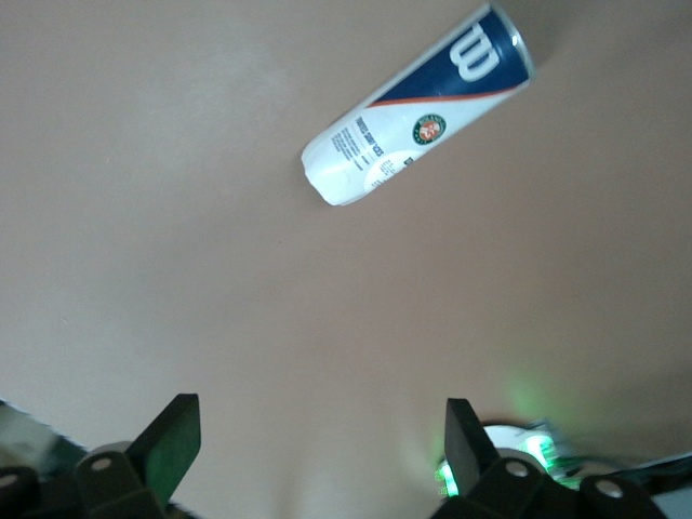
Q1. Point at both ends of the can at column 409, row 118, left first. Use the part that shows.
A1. column 313, row 186 and column 521, row 38

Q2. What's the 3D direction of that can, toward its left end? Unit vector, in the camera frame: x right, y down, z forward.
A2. [-0.79, 0.48, 0.38]

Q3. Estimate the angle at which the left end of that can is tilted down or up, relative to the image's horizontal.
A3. Down by 36°.

